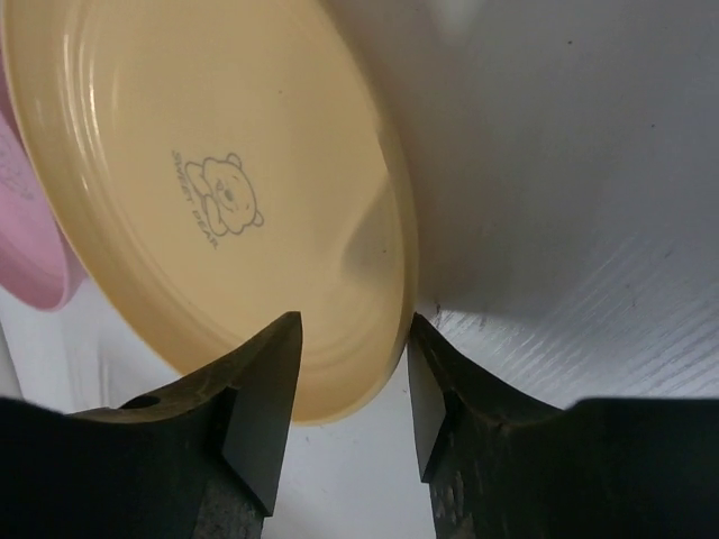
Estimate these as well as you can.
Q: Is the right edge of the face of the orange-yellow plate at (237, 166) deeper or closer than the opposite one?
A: Closer.
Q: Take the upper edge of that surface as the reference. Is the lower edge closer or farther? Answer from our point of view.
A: Farther.
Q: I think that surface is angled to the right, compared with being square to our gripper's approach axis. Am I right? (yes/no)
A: No.
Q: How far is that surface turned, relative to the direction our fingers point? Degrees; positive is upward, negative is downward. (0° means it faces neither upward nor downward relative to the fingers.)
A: 20
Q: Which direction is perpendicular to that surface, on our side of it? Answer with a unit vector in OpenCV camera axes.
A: x=-0.52, y=0.44, z=-0.73
